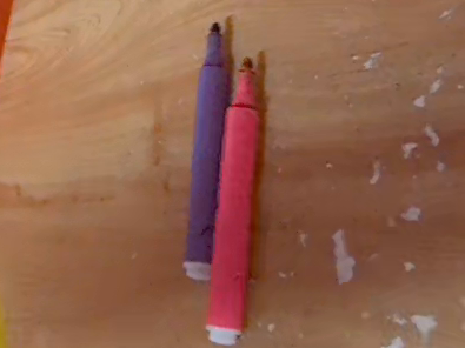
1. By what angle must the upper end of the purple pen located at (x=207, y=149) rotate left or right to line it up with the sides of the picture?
turn it left by 5 degrees
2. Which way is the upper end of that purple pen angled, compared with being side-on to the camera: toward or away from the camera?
away
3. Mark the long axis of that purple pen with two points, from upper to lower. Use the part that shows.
(x=218, y=24) and (x=195, y=280)
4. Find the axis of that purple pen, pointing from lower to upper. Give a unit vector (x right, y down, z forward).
(0.09, -0.96, 0.25)
